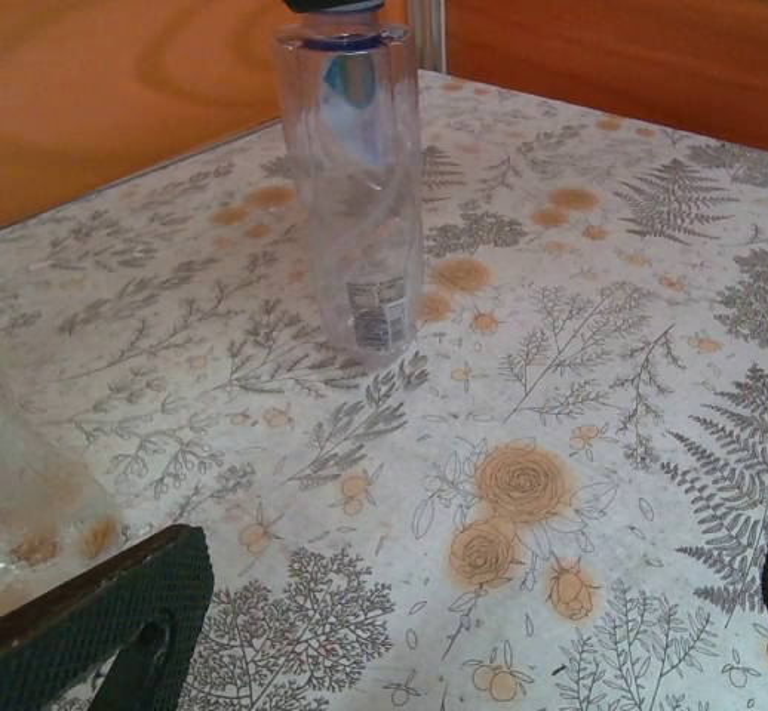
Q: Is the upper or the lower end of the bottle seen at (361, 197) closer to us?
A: The upper end.
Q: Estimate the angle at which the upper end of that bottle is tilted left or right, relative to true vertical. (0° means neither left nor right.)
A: 2° right.
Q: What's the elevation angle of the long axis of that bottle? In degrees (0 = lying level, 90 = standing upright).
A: 84°.
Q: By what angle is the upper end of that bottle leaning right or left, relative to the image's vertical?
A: 5° left.
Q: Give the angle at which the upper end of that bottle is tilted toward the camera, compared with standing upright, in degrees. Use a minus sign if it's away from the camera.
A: -5
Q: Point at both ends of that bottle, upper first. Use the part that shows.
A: (345, 0) and (375, 367)
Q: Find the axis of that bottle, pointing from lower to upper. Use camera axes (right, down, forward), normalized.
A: [-0.06, -0.80, -0.59]
